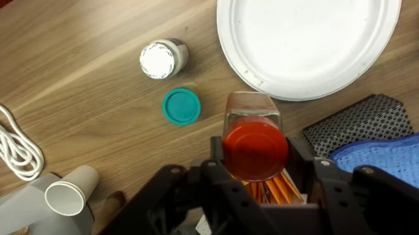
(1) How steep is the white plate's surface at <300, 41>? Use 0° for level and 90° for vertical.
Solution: 0°
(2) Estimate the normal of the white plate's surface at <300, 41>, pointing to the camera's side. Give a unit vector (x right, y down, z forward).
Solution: [-0.08, 0.34, -0.94]
